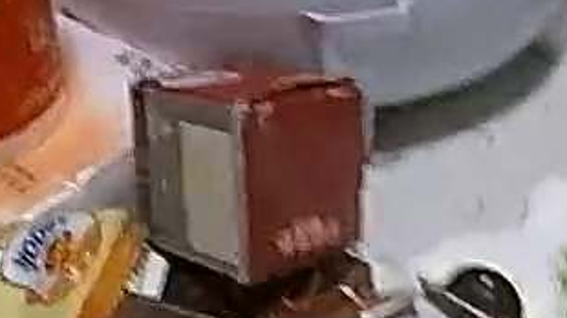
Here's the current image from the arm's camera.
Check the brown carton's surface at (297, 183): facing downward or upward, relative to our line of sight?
downward
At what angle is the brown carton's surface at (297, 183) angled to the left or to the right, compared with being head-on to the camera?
42 deg to the right
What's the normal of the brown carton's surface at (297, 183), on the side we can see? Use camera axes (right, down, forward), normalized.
(0.65, 0.20, -0.73)
